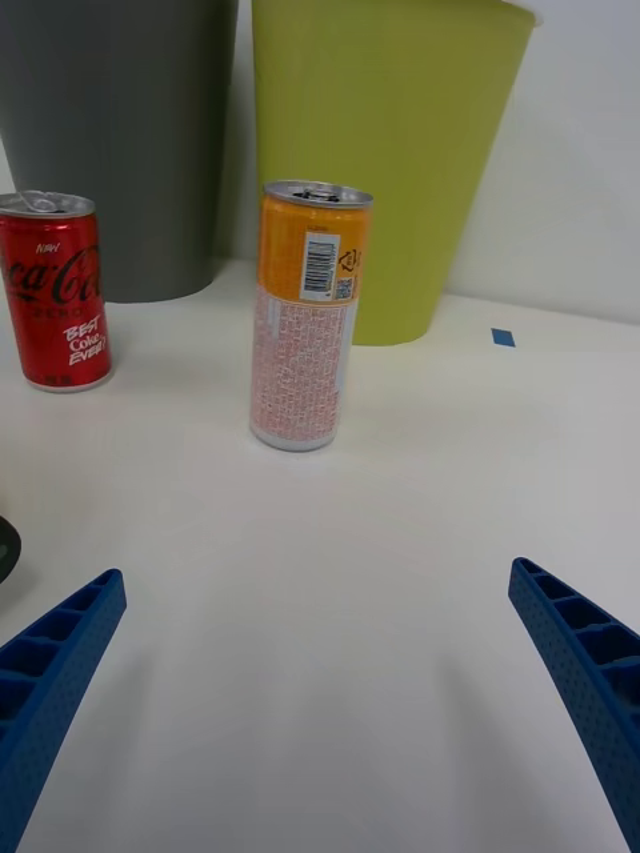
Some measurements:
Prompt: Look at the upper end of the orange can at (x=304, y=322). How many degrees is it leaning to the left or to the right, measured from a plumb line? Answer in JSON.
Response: {"direction": "left", "degrees": 1}

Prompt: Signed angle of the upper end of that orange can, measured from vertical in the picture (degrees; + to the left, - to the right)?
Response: -5

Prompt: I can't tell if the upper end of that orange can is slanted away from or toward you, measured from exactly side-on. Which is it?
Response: toward

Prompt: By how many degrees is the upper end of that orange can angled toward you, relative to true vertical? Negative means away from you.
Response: 1

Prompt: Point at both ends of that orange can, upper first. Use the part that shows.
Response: (x=317, y=182) and (x=292, y=450)

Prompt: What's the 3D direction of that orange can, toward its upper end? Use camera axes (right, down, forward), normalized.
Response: [0.10, -0.82, -0.56]

